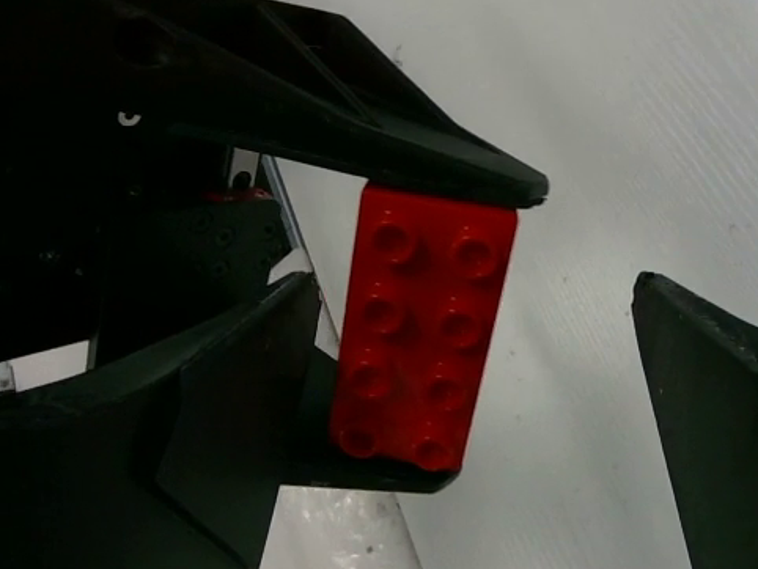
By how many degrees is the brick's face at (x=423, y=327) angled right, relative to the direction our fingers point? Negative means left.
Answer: -1
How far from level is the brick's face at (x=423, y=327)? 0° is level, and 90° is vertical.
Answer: 39 degrees
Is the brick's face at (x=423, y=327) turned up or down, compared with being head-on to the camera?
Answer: Down
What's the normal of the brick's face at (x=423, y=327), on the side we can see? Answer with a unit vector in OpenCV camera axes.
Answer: (-0.17, 0.39, -0.90)
